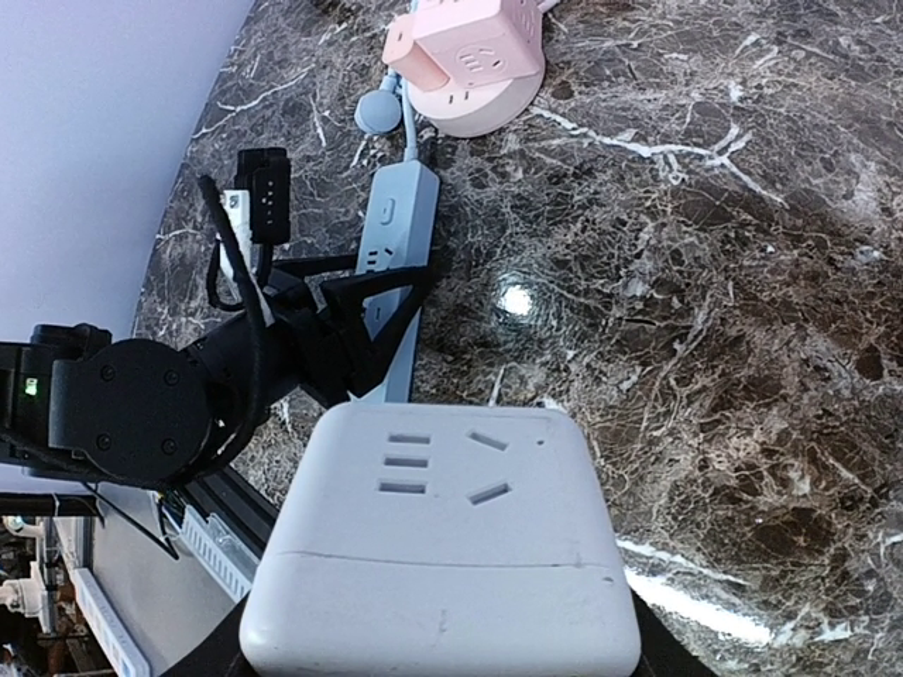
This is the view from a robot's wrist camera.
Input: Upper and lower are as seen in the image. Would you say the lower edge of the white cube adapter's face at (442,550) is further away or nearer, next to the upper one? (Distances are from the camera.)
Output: nearer
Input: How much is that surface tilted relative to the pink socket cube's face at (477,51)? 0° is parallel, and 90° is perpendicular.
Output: 38 degrees
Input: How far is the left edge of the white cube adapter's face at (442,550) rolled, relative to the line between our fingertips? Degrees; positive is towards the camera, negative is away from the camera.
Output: 0
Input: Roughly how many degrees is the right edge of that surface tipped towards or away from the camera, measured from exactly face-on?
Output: 0 degrees
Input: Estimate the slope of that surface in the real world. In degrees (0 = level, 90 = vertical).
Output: 57 degrees
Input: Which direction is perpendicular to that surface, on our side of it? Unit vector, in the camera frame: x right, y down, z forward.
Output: (0.01, -0.87, -0.50)
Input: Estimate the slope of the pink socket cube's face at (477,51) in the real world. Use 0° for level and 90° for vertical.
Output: 89 degrees
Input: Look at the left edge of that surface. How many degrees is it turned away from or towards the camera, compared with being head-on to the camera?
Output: away by 8 degrees
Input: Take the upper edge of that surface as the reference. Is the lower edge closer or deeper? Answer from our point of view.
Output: deeper
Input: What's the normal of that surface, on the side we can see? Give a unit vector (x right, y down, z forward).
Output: (-0.12, 0.98, -0.13)
